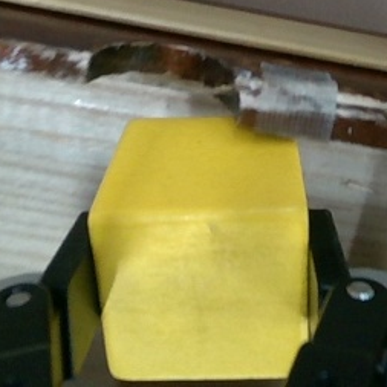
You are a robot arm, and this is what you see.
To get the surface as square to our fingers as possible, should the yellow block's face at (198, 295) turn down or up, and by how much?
turn it 7 degrees up
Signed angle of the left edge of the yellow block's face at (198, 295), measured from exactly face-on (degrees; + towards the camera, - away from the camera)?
-8
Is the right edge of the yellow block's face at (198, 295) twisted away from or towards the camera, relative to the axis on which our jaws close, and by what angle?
3 degrees towards
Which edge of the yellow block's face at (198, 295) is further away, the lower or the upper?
lower
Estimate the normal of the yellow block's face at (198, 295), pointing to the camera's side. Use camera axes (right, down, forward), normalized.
(-0.12, 0.49, -0.86)
